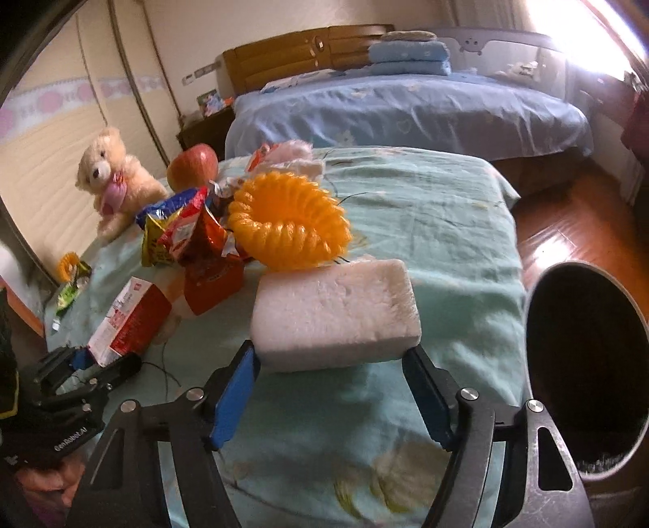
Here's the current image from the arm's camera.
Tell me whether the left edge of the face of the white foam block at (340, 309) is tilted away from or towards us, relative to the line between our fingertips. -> away
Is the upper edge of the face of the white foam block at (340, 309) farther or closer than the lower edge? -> farther
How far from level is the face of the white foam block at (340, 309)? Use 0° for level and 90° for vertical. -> 4°
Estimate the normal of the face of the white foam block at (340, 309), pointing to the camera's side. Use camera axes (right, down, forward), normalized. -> [-0.15, -0.68, -0.72]
